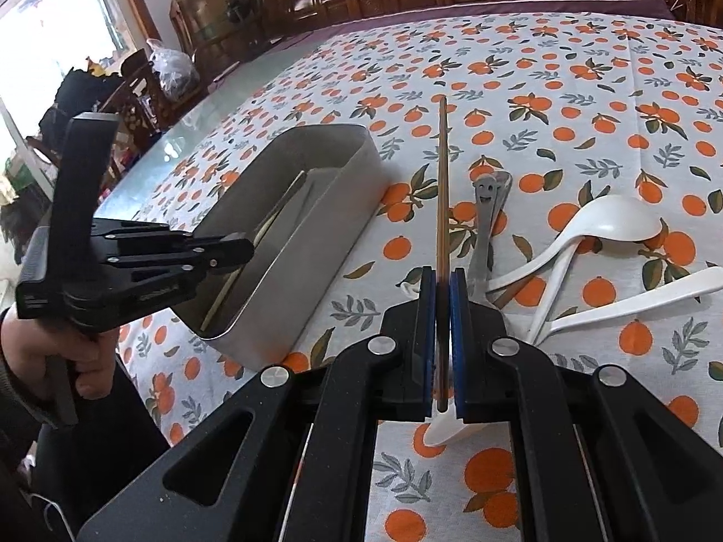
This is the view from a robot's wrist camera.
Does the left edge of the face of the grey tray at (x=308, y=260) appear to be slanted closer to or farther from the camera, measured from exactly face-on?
Closer to the camera
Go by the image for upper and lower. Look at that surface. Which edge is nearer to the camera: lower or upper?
The upper edge
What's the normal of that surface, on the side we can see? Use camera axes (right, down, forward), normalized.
x=0.79, y=0.22, z=-0.57
